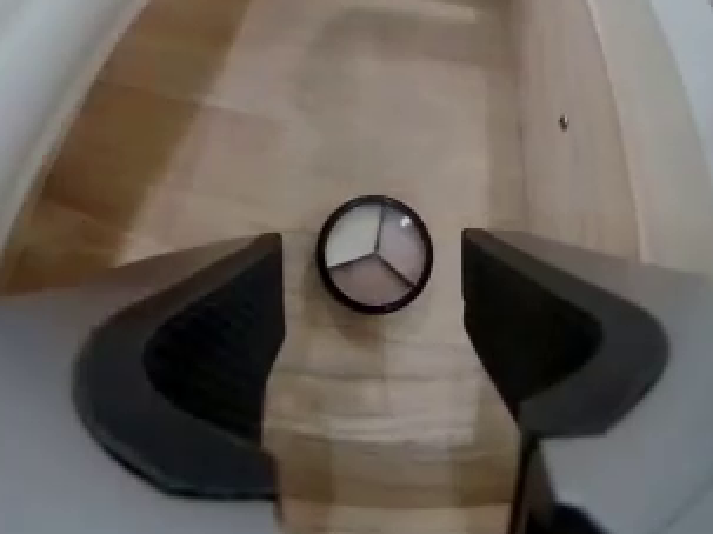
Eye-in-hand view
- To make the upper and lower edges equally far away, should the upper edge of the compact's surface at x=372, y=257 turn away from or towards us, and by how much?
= Turn it 1 degree towards us.
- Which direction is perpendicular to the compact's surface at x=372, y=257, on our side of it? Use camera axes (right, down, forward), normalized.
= x=-0.03, y=0.00, z=-1.00
